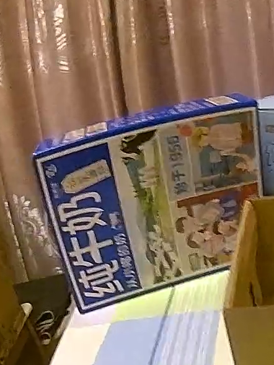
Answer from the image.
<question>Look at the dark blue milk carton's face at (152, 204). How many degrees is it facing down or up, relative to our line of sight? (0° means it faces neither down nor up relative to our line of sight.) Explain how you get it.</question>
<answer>Normal (right, down, forward): (0.10, 0.27, -0.96)
Result: down by 19°</answer>
